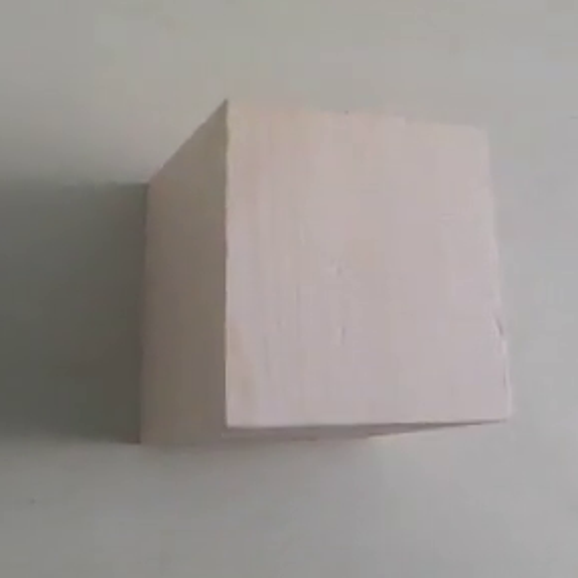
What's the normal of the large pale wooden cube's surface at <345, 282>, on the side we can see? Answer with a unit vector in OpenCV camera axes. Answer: x=0.38, y=-0.19, z=-0.91
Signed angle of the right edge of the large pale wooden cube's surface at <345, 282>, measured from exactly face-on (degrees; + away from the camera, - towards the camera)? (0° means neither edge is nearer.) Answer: 26
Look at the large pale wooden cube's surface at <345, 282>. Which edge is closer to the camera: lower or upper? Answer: the lower edge
